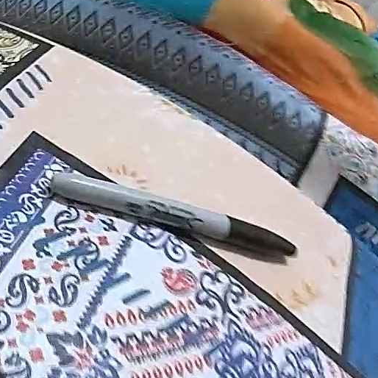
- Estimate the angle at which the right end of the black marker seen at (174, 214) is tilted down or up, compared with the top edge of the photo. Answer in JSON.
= {"direction": "down", "degrees": 16}
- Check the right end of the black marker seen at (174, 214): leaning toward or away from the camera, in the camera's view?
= away
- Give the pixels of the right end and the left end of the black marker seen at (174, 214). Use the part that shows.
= (295, 253) and (50, 182)
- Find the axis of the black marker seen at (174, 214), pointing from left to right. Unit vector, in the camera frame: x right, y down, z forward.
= x=0.85, y=0.25, z=0.46
